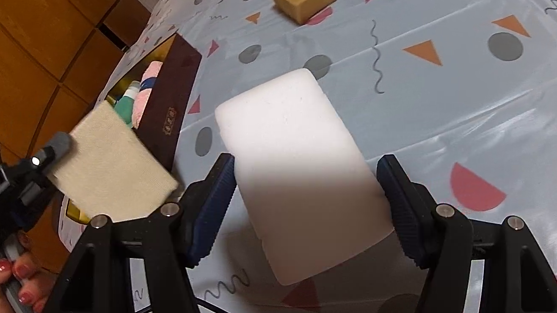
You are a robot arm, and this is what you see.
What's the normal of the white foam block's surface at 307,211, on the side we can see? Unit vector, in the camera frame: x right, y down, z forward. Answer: (-0.18, -0.22, -0.96)
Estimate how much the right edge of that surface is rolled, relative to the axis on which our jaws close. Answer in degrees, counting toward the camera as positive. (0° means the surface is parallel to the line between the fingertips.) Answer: 5
